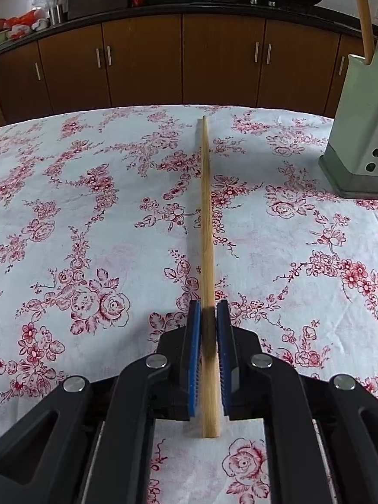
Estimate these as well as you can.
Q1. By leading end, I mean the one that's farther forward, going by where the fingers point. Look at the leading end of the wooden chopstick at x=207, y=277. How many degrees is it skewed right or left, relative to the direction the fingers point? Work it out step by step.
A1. Ends: upper x=204, y=116; lower x=211, y=437
Axis, lower to upper (right, down, forward): x=0.03, y=-0.80, z=0.60
Fingers: x=0.06, y=-0.30, z=0.95
Result: left by 1°

